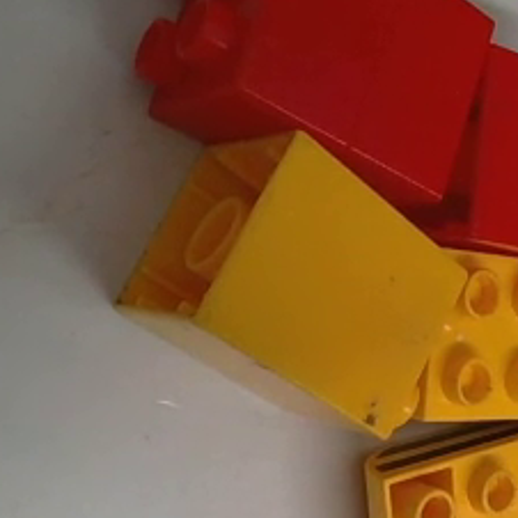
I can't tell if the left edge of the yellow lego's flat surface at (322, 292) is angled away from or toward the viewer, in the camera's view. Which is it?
toward the viewer
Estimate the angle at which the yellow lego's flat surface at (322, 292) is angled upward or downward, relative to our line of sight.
downward by 3 degrees
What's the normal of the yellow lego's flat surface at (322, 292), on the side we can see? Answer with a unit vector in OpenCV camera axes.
x=0.46, y=0.01, z=-0.89
